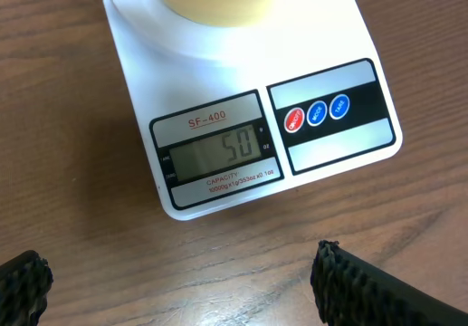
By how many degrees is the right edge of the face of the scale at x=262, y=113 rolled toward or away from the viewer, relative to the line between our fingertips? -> Away by 2 deg
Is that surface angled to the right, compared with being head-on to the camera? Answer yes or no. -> Yes
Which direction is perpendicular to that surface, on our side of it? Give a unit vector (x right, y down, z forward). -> [0.20, -0.05, -0.98]
